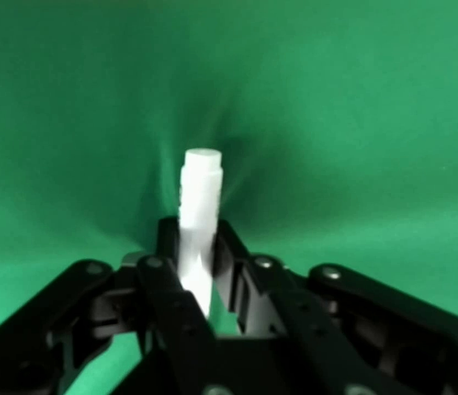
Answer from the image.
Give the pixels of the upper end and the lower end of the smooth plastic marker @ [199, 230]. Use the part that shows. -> [202, 148] and [195, 315]
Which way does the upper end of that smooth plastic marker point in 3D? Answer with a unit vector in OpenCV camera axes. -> x=0.06, y=-0.95, z=-0.30
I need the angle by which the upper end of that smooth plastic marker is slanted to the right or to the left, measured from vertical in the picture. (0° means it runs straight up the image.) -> 3° right
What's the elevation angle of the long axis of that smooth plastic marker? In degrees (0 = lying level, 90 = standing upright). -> 0°
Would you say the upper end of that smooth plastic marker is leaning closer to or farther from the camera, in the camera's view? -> closer
